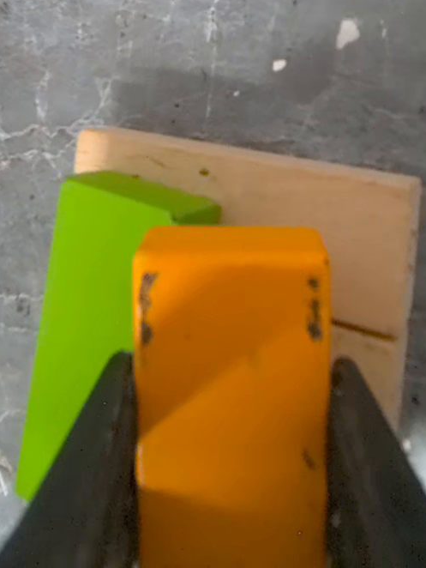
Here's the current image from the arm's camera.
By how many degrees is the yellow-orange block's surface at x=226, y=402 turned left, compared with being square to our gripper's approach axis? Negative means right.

-1

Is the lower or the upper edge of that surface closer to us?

The upper edge.

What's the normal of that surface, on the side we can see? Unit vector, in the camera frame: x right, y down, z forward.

x=-0.01, y=0.33, z=-0.94

